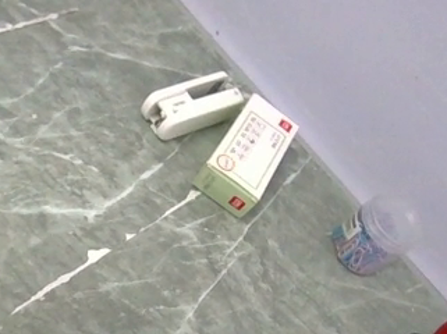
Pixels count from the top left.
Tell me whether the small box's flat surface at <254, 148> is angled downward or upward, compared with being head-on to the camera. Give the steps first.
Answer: Normal (right, down, forward): [0.46, -0.56, -0.69]
Result: upward
